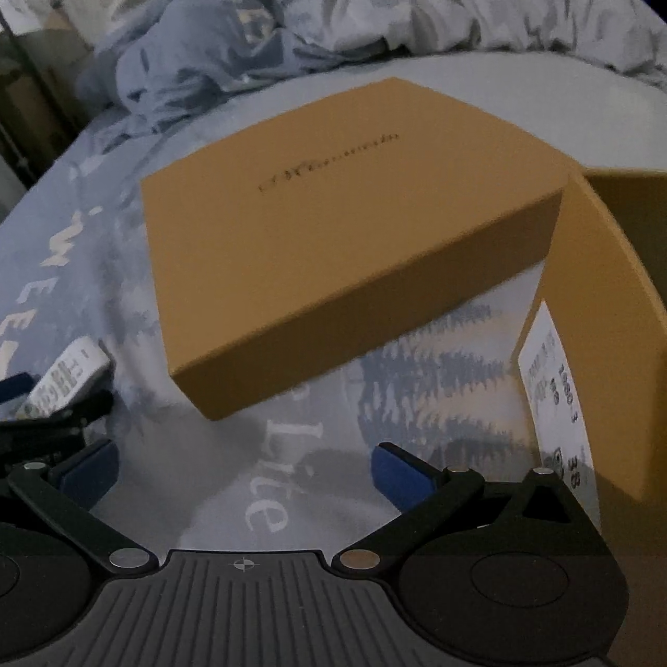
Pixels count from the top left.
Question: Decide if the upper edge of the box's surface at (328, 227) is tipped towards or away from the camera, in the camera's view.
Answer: away

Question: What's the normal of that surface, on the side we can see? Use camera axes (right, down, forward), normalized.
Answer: [-0.16, -0.58, -0.80]

